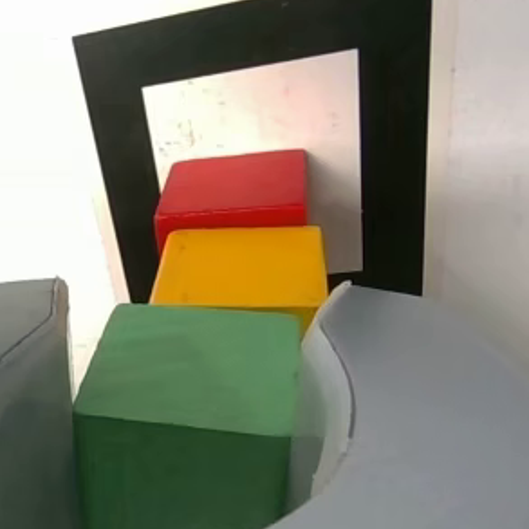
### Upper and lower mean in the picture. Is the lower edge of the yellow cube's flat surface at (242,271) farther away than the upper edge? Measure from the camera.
No

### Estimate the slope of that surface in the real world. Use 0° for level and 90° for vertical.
88°

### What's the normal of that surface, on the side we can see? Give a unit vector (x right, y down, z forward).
x=-0.05, y=-0.86, z=-0.51

